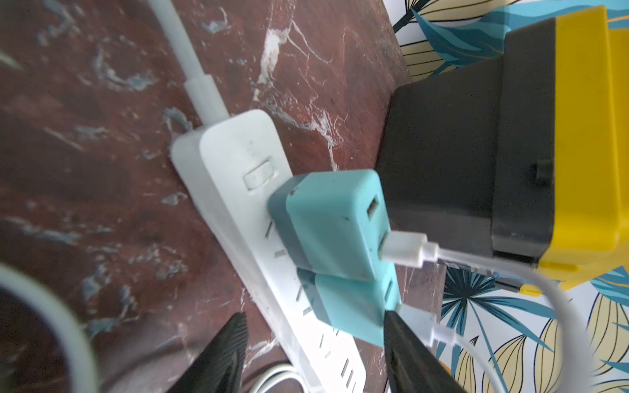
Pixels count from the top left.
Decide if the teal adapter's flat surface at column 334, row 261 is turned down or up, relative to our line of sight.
Down.

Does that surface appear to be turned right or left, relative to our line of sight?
Left.

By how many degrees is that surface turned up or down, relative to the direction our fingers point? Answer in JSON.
{"direction": "down", "degrees": 9}

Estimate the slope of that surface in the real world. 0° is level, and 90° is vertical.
83°.

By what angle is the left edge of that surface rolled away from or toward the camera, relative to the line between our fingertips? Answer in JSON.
{"direction": "away", "degrees": 30}

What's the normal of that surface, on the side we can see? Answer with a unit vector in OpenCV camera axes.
x=-0.49, y=0.51, z=-0.71

